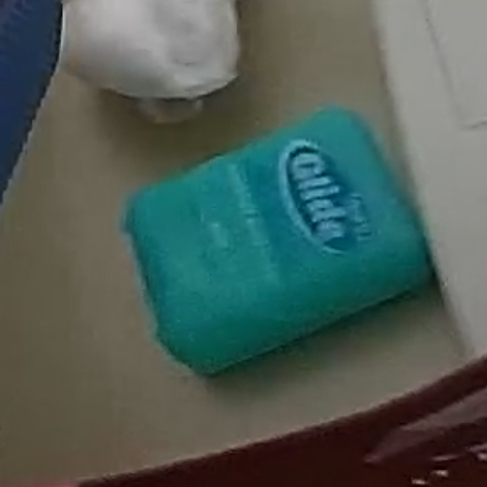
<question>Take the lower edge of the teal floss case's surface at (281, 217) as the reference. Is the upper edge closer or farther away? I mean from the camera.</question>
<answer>farther away</answer>
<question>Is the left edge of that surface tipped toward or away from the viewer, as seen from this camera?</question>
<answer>away from the viewer</answer>
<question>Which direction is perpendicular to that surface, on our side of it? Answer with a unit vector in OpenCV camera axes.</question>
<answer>(-0.30, -0.45, -0.84)</answer>
